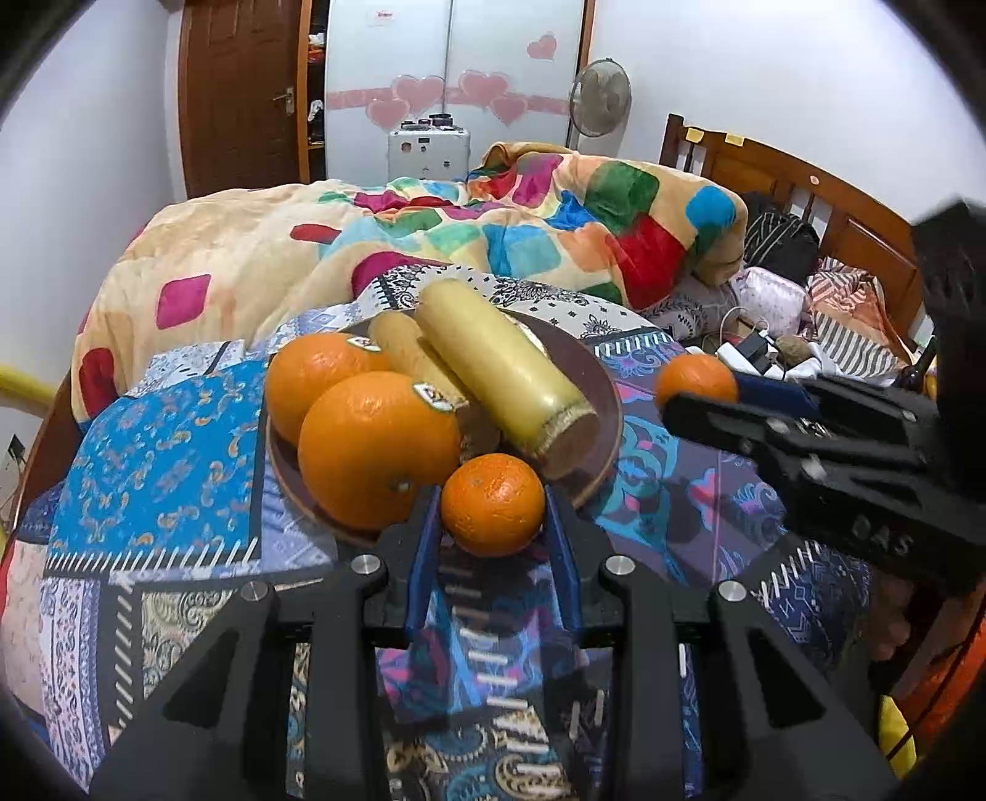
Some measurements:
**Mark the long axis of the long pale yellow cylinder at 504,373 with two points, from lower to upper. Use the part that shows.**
582,460 and 426,286

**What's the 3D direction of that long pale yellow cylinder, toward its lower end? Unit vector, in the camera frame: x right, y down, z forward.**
[0.55, 0.67, -0.50]

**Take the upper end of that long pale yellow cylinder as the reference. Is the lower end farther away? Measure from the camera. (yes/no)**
No

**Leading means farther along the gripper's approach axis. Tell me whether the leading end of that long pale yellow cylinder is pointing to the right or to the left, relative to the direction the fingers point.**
To the left

